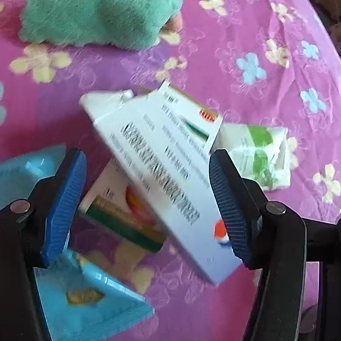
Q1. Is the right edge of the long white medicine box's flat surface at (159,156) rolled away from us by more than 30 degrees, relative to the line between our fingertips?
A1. no

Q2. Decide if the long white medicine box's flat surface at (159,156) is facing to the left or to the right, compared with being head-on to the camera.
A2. right

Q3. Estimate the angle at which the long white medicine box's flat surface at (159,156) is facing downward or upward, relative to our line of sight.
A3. 21 degrees up

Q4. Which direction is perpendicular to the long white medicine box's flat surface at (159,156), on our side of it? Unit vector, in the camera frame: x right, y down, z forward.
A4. x=0.34, y=-0.30, z=-0.89

